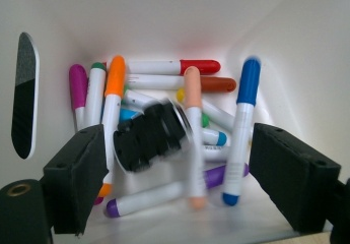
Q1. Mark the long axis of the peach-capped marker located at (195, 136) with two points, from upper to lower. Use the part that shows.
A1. (193, 66) and (197, 209)

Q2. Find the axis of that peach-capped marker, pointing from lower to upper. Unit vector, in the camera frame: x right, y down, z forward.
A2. [-0.01, -0.97, 0.24]

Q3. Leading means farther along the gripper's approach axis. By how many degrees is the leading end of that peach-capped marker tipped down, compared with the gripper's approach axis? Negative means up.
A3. -58

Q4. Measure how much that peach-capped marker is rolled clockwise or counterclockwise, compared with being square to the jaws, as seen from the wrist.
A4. 0°

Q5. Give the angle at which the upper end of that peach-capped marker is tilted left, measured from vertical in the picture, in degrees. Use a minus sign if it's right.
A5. 2

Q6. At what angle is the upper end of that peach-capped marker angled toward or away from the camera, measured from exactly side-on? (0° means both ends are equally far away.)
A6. 11° away

